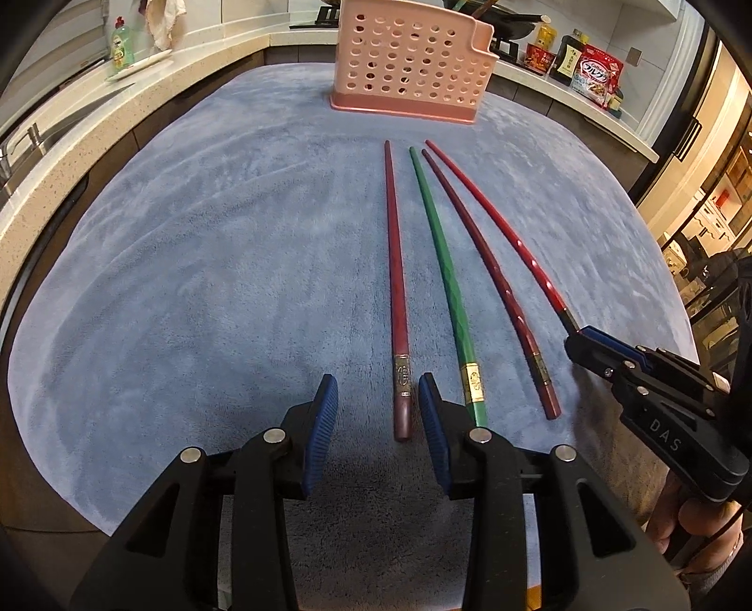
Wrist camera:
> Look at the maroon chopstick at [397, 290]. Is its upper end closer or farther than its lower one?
Farther.
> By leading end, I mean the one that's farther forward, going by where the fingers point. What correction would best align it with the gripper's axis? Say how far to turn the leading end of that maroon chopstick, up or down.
Turn it down by 45 degrees.
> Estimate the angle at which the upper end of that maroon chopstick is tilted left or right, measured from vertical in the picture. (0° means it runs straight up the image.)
Left by 3 degrees.
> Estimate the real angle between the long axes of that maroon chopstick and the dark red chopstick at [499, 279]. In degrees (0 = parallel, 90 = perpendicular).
13 degrees.
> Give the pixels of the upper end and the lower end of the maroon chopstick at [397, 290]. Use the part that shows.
[386, 140] and [404, 441]
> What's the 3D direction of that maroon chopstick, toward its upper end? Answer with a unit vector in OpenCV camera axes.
x=-0.01, y=-0.87, z=0.50
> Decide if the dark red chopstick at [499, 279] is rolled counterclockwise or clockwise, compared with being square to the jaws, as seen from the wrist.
Counterclockwise.
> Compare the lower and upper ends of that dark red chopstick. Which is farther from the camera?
Upper.
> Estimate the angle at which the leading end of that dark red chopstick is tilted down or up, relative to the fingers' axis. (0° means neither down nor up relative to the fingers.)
Up by 46 degrees.
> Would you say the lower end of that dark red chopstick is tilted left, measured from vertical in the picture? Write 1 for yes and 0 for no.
0
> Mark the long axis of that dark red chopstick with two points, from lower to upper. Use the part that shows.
[555, 418] and [423, 149]
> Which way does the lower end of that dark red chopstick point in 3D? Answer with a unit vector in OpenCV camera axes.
x=0.23, y=0.86, z=-0.46
